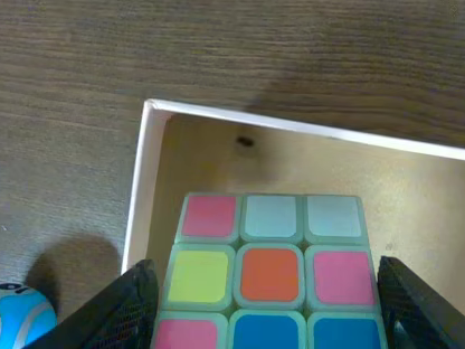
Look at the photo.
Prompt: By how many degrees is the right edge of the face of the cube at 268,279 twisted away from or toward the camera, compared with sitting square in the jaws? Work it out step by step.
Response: Normal (right, down, forward): [-0.12, -0.62, -0.77]
Line between the fingertips: [1.00, 0.01, -0.07]
Result: 4° toward the camera.

